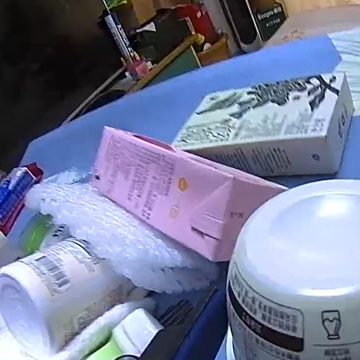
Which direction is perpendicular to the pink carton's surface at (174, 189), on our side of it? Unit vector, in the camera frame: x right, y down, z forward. x=-0.70, y=-0.18, z=-0.69
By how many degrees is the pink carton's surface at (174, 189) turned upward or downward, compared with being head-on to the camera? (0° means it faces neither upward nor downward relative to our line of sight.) 13 deg up
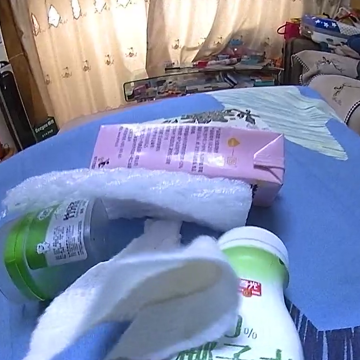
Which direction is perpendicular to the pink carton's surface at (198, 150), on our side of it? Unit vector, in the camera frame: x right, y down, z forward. x=-0.09, y=-0.42, z=-0.90
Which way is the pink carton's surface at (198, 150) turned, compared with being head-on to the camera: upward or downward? up
